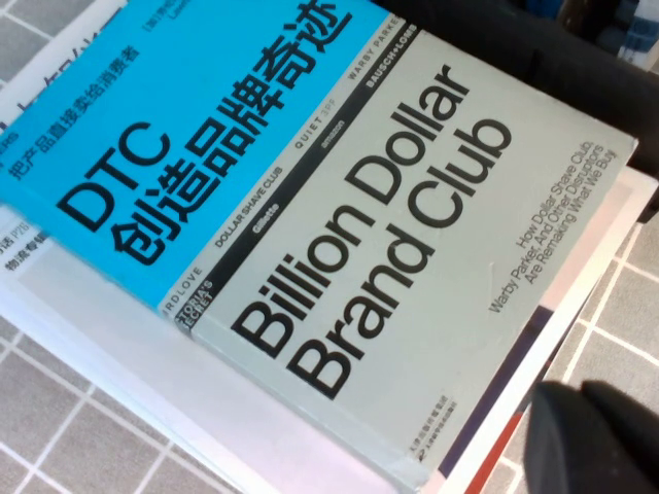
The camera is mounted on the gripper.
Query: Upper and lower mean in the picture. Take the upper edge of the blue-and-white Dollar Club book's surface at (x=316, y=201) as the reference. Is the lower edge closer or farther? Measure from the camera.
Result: closer
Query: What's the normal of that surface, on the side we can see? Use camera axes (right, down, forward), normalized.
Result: [-0.03, -0.35, -0.93]
